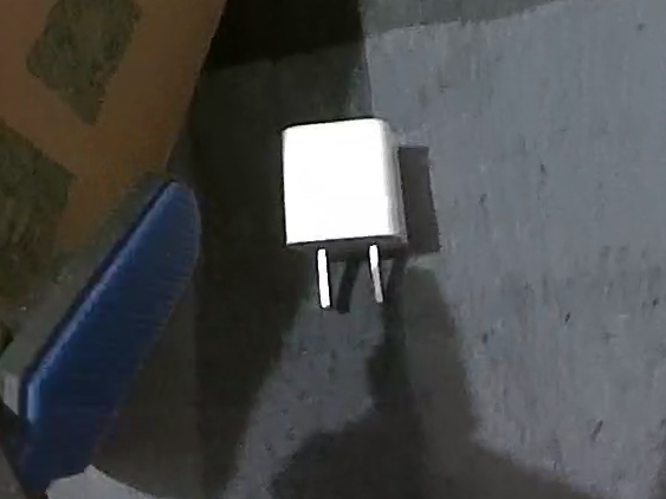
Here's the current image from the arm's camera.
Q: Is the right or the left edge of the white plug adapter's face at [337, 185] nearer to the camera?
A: the right edge
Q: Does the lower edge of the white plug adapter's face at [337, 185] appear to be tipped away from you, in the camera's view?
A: no
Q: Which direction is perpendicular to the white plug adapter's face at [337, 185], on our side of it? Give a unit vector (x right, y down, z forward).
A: (-0.22, -0.13, -0.97)
